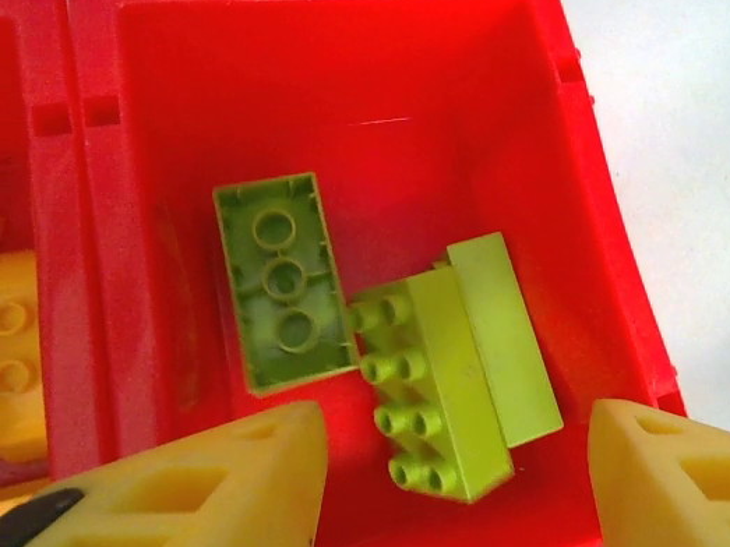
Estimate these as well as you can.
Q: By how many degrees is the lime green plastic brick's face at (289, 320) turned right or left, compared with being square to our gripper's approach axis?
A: right by 17 degrees
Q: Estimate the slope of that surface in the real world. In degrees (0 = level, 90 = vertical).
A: 3 degrees
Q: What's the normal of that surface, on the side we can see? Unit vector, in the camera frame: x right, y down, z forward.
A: (0.08, -0.10, -0.99)
